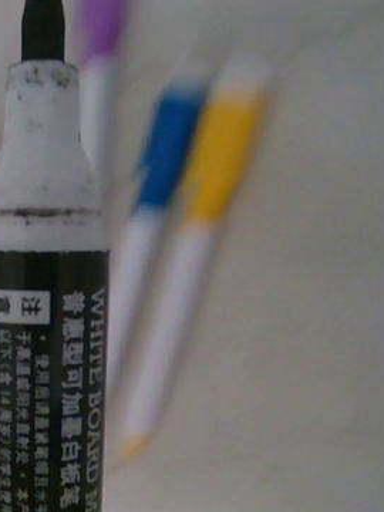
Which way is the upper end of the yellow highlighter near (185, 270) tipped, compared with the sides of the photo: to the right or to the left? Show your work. Ends: upper (247, 58); lower (129, 456)
Result: right
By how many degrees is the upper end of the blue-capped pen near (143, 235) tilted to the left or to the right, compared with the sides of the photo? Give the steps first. Ends: upper (189, 63); lower (103, 388)
Result: 15° right
